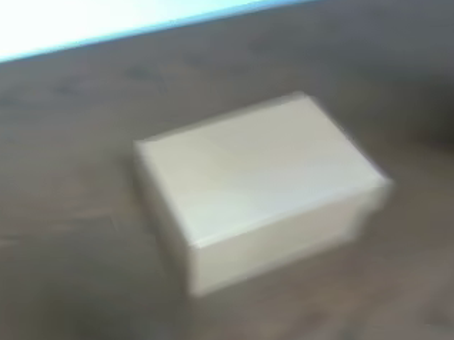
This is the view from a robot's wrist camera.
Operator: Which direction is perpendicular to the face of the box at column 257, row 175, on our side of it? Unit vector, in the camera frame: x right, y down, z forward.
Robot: [0.08, -0.66, -0.75]
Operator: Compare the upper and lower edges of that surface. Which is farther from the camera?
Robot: upper
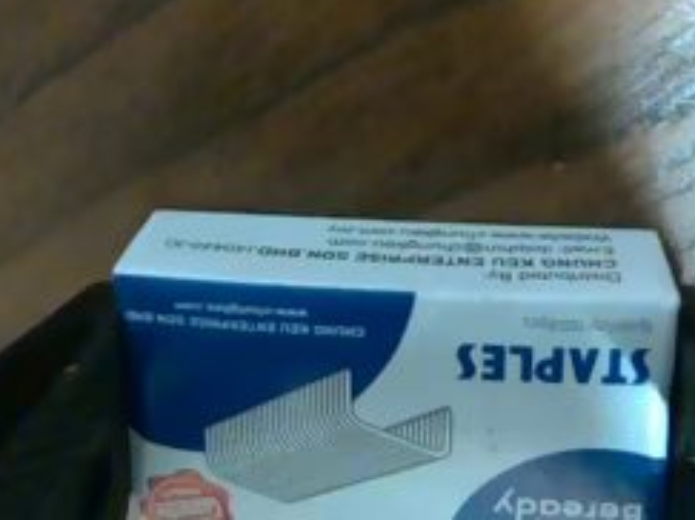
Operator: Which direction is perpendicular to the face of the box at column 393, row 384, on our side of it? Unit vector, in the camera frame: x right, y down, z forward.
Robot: [-0.11, 0.41, -0.90]
